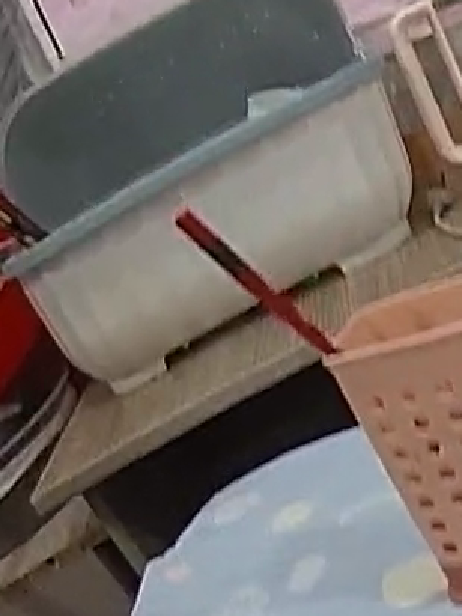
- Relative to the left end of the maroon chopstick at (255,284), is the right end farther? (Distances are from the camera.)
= Yes
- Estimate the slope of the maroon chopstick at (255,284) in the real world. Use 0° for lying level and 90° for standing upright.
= 69 degrees
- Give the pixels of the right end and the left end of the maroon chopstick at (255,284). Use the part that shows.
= (333,354) and (178,214)
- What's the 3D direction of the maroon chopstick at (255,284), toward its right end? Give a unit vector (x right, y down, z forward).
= [0.74, 0.62, 0.27]
